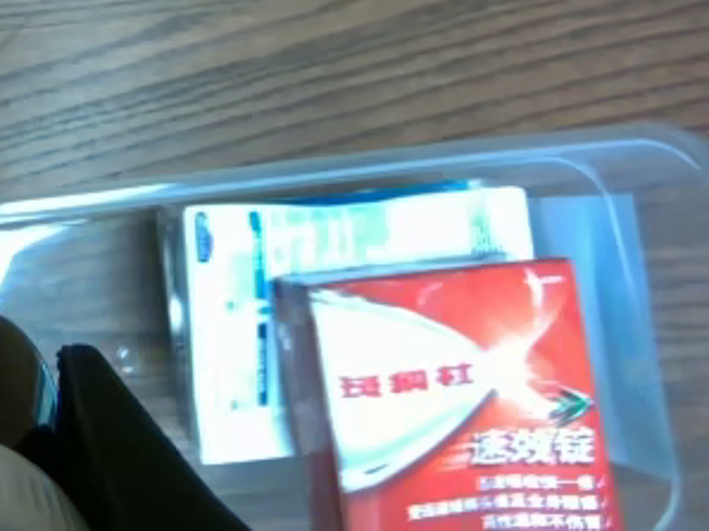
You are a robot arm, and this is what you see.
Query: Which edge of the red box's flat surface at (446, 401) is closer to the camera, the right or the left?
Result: the left edge
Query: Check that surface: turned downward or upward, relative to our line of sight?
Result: downward
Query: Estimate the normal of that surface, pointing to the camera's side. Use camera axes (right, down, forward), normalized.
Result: (0.38, 0.11, -0.92)
